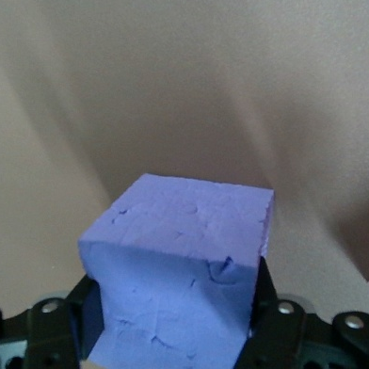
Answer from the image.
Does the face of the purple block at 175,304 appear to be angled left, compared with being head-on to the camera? yes
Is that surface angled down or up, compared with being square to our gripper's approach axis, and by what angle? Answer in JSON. {"direction": "down", "degrees": 12}
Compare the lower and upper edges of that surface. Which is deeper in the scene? the lower edge
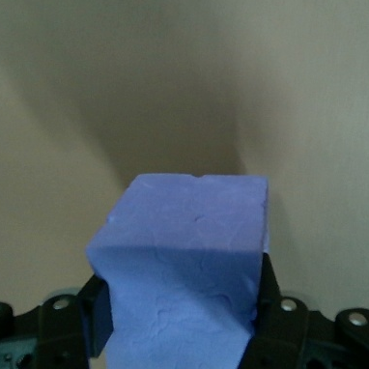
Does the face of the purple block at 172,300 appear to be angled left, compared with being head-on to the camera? yes
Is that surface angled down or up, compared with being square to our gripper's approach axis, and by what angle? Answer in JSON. {"direction": "down", "degrees": 11}
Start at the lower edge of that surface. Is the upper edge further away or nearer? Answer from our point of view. nearer
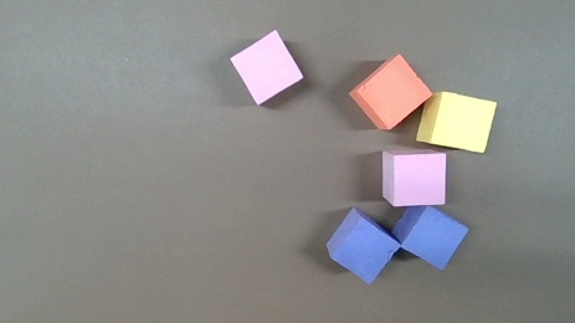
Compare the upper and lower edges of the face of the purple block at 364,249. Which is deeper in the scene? the lower edge
